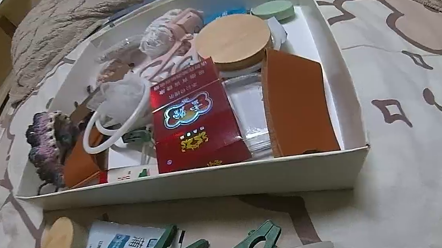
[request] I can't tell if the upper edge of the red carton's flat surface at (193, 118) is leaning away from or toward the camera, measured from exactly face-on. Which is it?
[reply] Away
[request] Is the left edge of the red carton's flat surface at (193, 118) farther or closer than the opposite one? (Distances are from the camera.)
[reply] Farther
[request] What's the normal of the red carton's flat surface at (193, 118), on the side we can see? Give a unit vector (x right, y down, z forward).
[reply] x=-0.36, y=-0.55, z=-0.76
